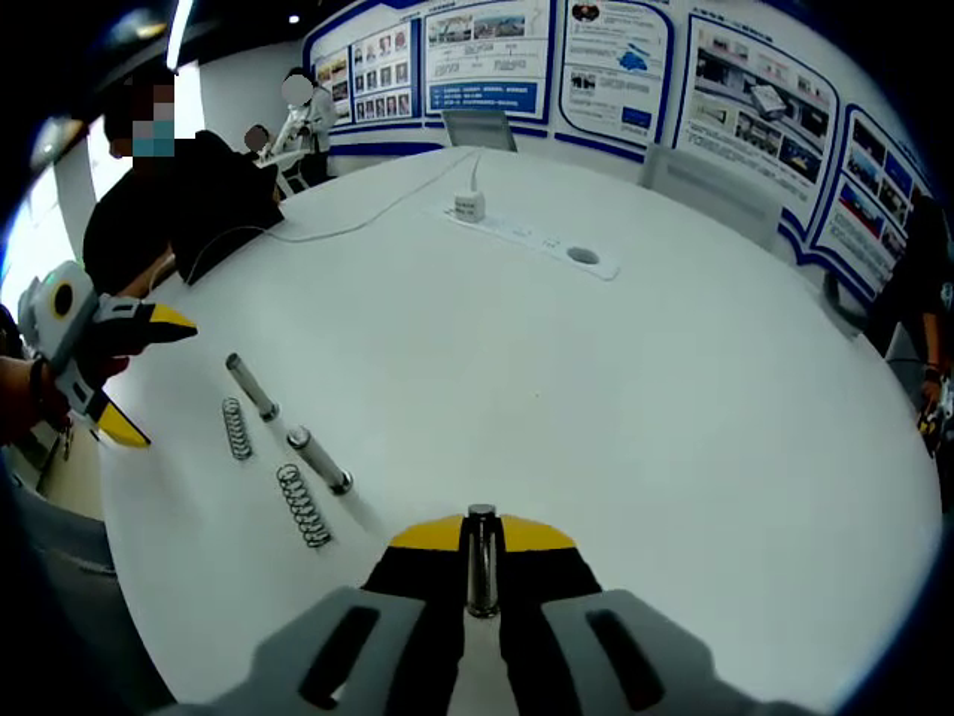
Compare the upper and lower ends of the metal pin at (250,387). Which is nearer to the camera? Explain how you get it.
Ends: upper (228,355); lower (274,417)
Axis, lower to upper (right, down, forward): x=0.02, y=-0.67, z=-0.74
Result: Upper
